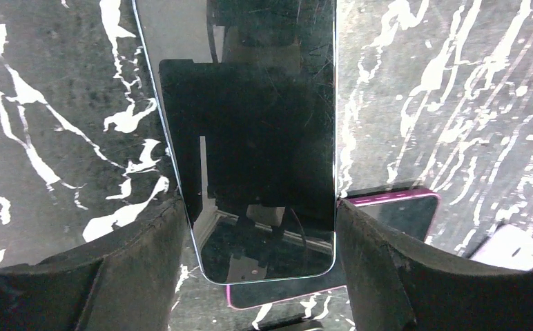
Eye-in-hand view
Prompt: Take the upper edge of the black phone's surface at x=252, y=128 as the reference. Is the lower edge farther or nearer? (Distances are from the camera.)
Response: farther

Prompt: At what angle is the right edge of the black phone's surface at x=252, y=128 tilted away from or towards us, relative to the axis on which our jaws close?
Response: away from us by 5°

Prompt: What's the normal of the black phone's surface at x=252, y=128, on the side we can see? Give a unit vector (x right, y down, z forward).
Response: x=0.09, y=0.38, z=-0.92

